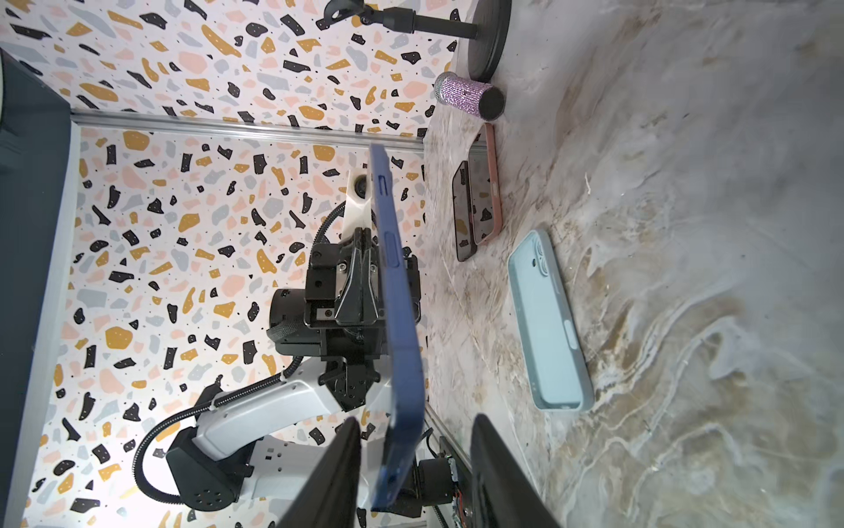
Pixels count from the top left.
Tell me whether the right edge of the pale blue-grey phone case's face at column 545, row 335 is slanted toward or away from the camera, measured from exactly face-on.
Toward
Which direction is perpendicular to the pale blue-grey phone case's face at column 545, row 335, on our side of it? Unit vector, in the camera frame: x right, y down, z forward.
x=-0.98, y=-0.01, z=-0.18
